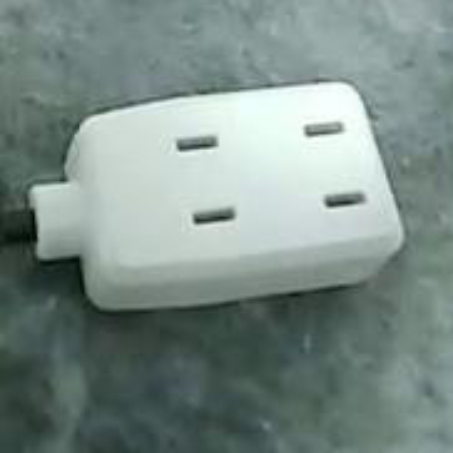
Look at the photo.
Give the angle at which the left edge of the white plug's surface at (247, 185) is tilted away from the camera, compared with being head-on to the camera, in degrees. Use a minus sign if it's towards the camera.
-15
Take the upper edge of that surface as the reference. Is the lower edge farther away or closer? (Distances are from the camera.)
closer
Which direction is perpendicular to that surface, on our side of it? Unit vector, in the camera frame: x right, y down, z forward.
[0.22, -0.30, -0.93]
